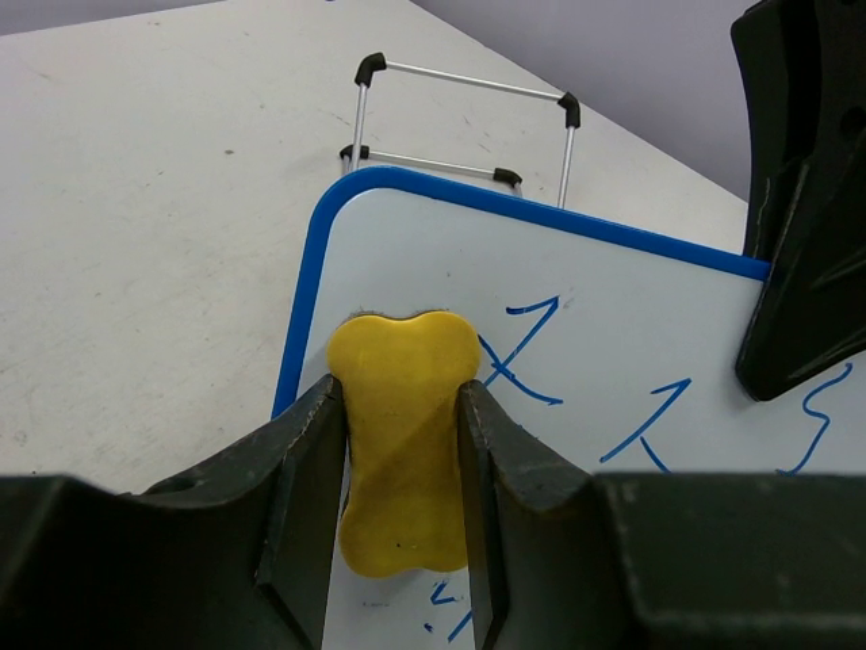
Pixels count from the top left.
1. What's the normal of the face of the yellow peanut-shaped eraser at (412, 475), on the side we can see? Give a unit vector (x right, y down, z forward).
x=0.18, y=0.17, z=-0.97
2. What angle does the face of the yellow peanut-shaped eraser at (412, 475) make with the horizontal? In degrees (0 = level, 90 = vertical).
48°.
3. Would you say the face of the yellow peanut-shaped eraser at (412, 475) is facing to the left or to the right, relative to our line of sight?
To the right.
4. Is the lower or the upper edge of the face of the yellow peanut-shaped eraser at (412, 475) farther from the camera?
The lower edge.
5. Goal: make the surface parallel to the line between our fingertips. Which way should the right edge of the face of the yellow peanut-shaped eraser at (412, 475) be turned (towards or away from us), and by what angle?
Turn it 10° towards us.
